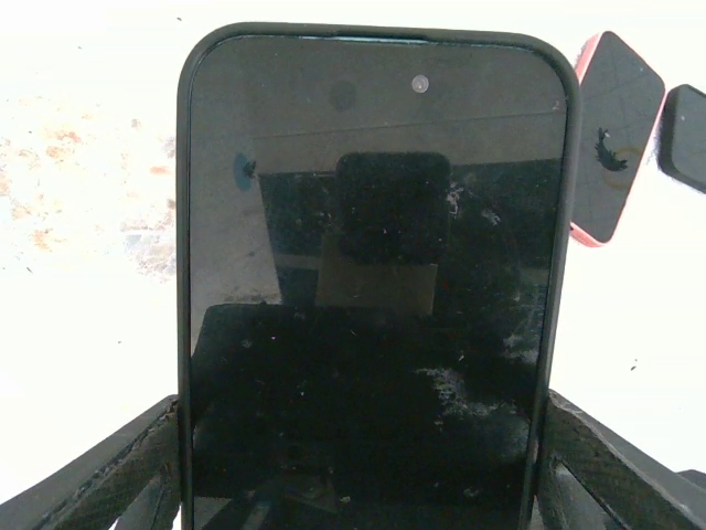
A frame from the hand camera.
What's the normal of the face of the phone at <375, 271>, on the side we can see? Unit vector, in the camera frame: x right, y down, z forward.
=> (-0.03, 0.10, -1.00)
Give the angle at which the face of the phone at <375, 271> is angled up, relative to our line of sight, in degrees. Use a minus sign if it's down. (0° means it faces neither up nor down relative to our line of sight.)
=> -6
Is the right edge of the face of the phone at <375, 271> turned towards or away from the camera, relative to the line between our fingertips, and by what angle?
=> 1 degree towards the camera
